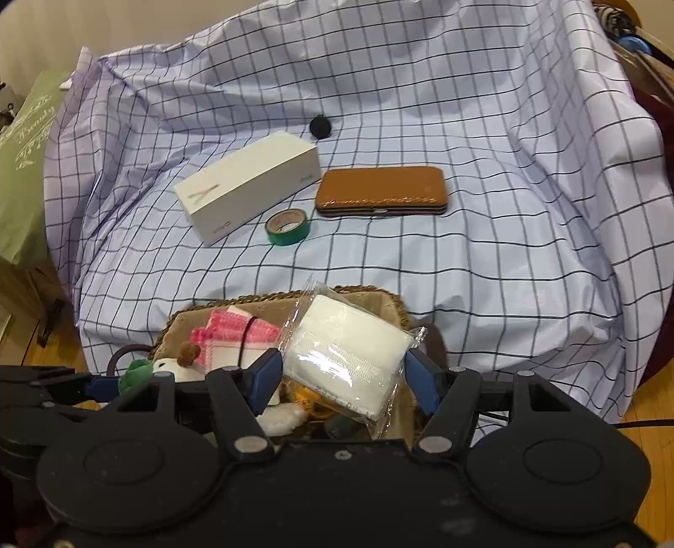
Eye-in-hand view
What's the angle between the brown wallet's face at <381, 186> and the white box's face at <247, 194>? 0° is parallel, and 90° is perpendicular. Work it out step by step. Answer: Normal (right, down, forward): (-0.19, -0.61, -0.77)
Other normal: (0.63, 0.54, -0.56)
Result: 89 deg.
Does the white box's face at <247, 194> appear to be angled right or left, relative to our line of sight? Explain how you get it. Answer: Normal (right, down, forward): (0.63, 0.54, -0.56)
Result: Right.
